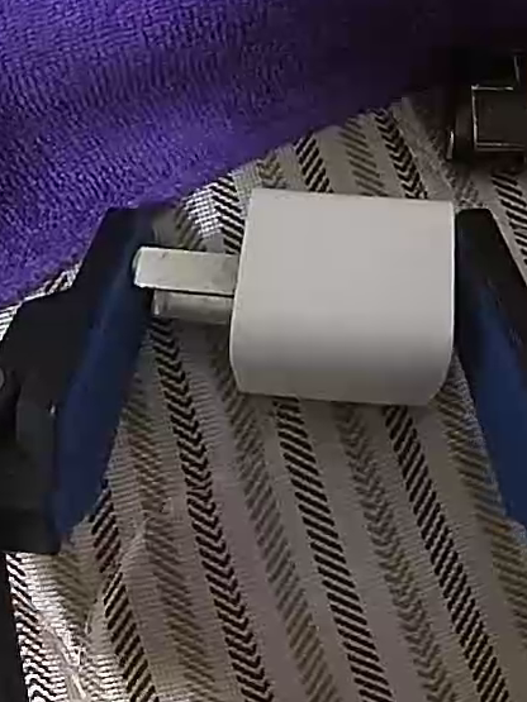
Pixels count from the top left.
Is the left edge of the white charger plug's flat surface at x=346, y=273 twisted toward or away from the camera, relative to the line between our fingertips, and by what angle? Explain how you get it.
Normal (right, down, forward): (-0.05, -0.19, -0.98)
Line between the fingertips: (1.00, 0.01, -0.03)
Result: away by 1°

